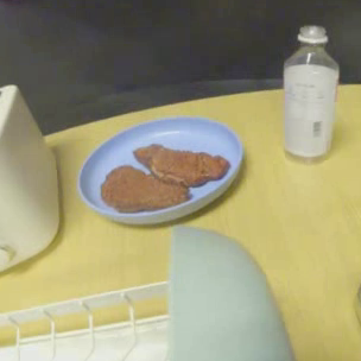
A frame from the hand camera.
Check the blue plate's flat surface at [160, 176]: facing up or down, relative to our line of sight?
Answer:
up
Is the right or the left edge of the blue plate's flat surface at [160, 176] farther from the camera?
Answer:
the left edge
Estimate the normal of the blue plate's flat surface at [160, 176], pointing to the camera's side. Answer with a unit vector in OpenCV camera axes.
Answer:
[-0.17, -0.79, -0.59]
